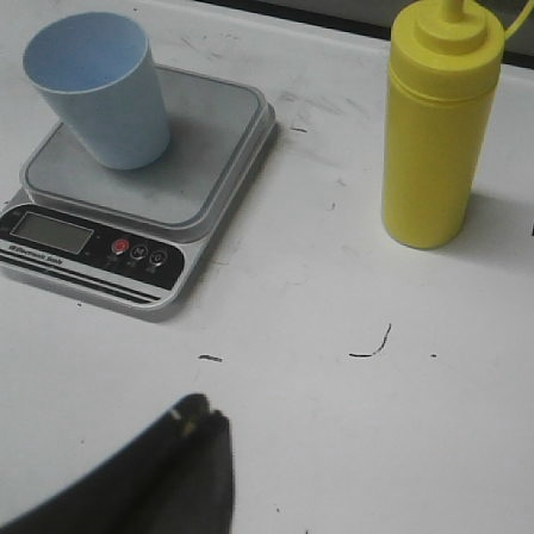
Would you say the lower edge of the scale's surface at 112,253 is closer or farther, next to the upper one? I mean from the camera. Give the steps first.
Normal (right, down, forward): (-0.18, -0.42, -0.89)
Result: Closer.
